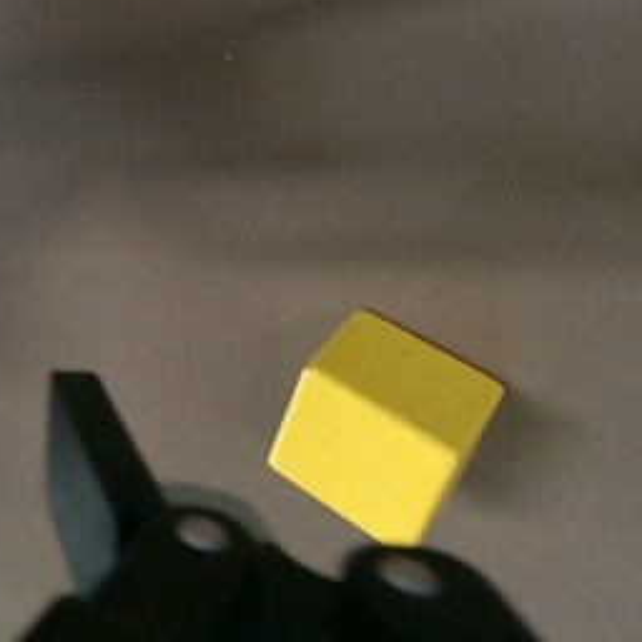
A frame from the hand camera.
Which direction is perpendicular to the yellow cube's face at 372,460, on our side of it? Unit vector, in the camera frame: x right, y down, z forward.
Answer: x=-0.42, y=0.39, z=-0.82
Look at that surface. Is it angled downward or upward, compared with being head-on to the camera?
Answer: Downward.
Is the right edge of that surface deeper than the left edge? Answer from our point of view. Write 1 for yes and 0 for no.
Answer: 0
